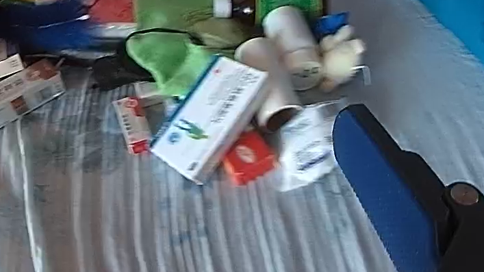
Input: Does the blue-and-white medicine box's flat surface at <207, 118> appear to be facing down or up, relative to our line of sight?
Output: up
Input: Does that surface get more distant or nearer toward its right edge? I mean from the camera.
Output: nearer
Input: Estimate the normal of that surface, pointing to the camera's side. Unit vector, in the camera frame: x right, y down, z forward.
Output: [-0.39, -0.40, -0.83]
